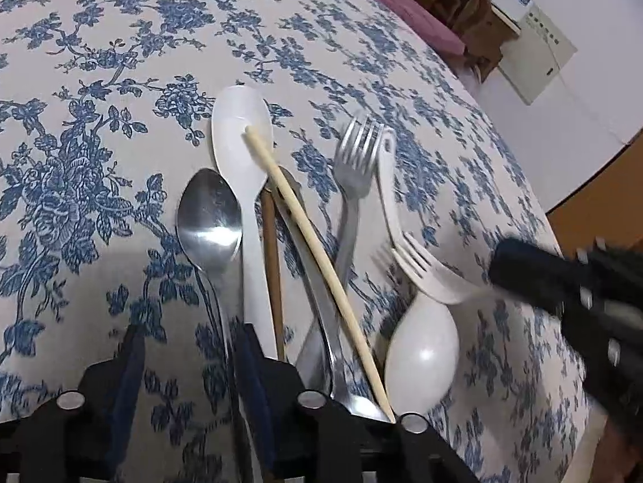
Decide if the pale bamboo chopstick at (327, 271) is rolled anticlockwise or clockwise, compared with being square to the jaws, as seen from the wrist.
Anticlockwise
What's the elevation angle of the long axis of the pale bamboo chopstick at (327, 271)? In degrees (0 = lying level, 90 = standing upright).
4°
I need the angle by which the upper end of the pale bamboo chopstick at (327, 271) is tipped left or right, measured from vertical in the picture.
26° left
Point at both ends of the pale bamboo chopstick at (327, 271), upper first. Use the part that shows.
(247, 126) and (391, 422)
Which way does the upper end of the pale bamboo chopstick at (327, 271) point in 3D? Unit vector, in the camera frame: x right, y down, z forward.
x=-0.46, y=-0.88, z=0.12
